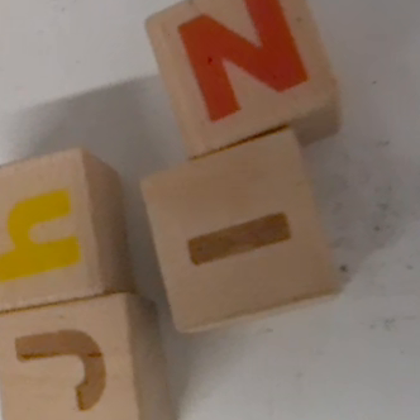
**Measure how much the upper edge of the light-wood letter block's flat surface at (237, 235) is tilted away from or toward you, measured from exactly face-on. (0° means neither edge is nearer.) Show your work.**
Normal (right, down, forward): [-0.14, -0.13, -0.98]
Result: 6 degrees away

